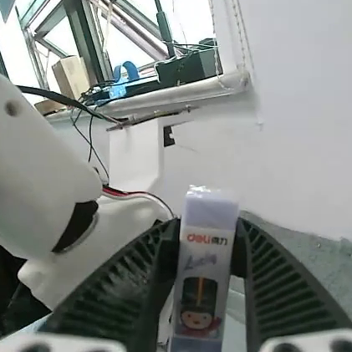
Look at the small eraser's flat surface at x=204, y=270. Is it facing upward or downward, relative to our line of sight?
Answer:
down
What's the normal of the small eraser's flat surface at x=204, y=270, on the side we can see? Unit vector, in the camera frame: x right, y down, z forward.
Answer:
(-0.11, 0.20, -0.97)
